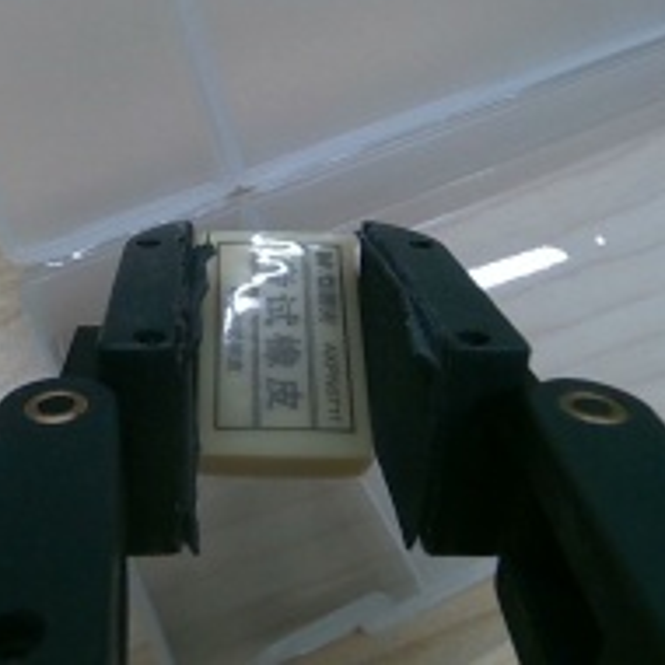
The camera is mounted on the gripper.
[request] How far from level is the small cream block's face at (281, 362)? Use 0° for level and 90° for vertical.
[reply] 5 deg.
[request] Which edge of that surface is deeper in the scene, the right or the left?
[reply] Right.
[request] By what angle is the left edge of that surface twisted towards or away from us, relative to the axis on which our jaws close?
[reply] Towards by 4 deg.
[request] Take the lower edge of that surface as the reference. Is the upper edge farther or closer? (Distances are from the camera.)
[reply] Farther.
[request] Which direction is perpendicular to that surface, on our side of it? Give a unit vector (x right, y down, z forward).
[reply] (0.21, -0.50, -0.84)
